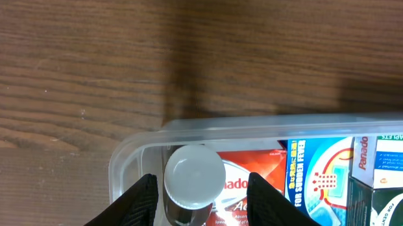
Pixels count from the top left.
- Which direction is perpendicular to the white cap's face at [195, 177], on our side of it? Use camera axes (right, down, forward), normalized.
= (0.08, -0.23, -0.97)
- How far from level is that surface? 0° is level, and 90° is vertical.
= 21 deg.
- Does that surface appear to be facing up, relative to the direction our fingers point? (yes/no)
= Yes.
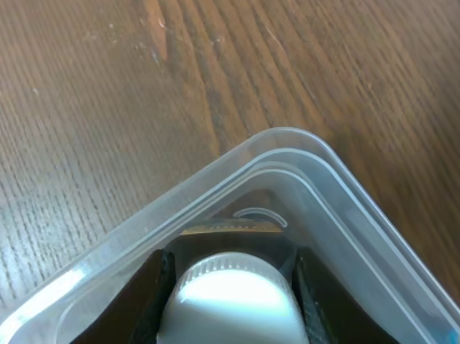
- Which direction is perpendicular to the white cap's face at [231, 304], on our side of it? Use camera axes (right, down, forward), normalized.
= (-0.01, 0.04, -1.00)
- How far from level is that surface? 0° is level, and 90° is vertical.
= 9 deg.
